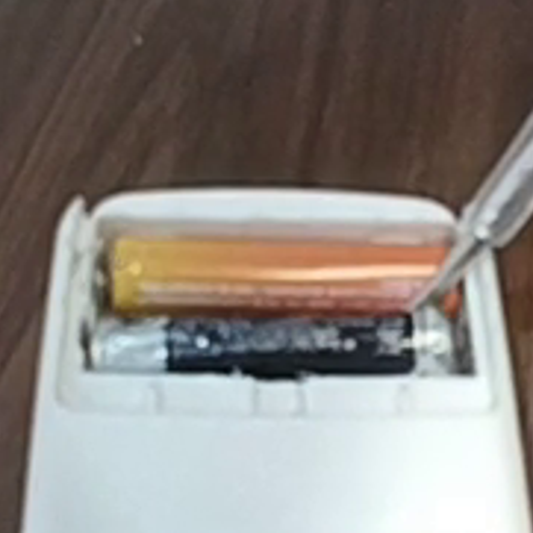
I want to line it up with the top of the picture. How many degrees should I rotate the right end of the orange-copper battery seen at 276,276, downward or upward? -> Turn it 1° up.
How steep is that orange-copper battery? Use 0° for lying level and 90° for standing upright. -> 20°.
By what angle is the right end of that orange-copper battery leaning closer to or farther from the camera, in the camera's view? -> 1° farther.
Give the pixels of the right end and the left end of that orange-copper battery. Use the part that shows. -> 446,280 and 107,272
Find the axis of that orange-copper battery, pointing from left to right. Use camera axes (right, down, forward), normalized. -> x=1.00, y=0.02, z=0.00
